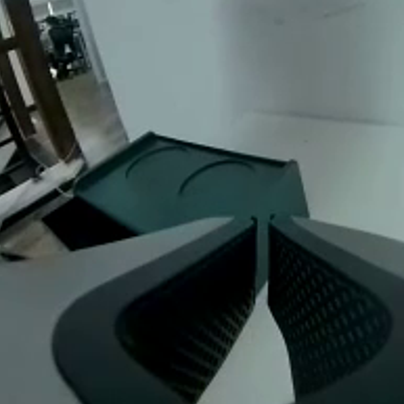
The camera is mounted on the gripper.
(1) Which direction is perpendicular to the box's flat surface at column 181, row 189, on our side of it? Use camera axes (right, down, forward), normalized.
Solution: [-0.30, -0.72, -0.62]
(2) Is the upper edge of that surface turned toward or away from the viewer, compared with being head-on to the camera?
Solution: Away from the viewer
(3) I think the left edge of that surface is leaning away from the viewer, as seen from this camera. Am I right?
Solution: Yes
